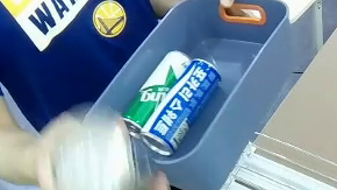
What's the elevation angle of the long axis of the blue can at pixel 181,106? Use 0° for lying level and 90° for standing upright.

5°.

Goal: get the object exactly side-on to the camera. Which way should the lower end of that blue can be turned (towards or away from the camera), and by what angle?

Turn it 21° away from the camera.

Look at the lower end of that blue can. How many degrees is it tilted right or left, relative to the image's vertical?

36° left.

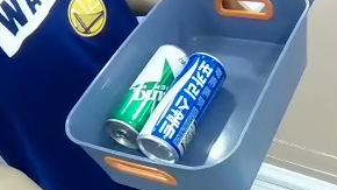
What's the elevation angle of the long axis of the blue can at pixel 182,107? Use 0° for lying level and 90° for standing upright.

1°.

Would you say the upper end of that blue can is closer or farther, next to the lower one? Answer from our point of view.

Farther.

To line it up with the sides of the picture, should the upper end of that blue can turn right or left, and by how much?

Turn it 34° left.

